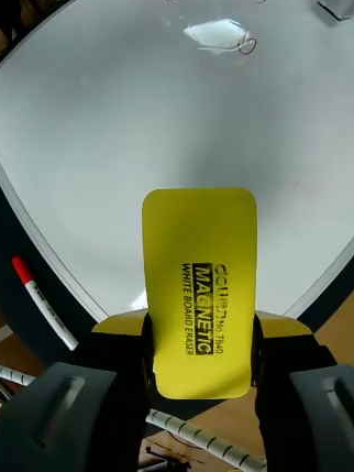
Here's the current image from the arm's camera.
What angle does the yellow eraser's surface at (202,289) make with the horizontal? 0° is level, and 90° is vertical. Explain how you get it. Normal (right, down, forward): (-0.11, 0.04, -0.99)
Up: (-0.09, 0.10, -0.99)
Result: 4 deg
